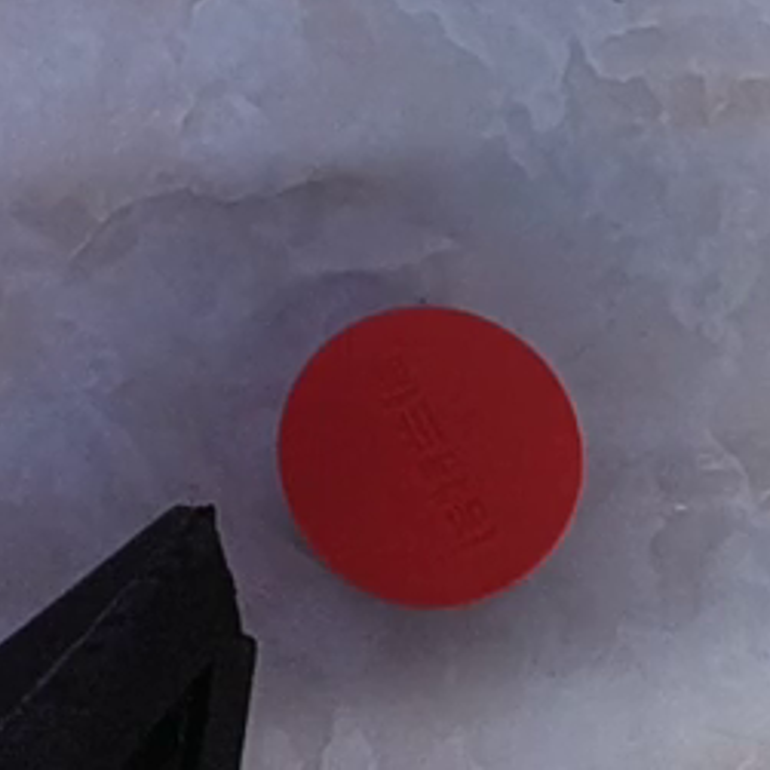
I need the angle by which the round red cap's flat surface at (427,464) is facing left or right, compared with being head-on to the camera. 3° right
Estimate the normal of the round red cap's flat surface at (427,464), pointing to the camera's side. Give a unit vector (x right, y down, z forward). x=0.02, y=-0.18, z=-0.98
